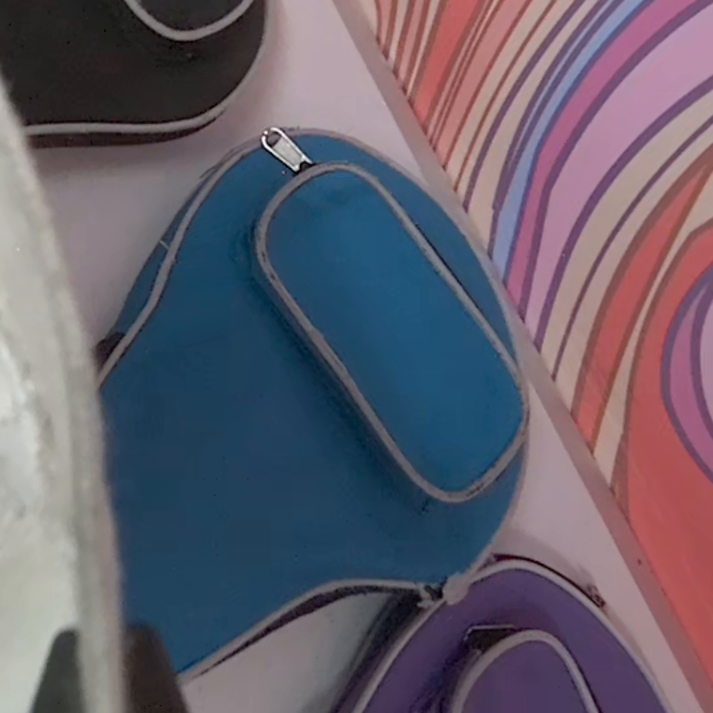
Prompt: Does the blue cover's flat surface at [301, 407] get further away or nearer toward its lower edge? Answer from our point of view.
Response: nearer

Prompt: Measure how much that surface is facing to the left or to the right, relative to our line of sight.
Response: 27 degrees right

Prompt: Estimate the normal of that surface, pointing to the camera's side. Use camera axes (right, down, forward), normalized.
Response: [0.50, -0.18, -0.85]

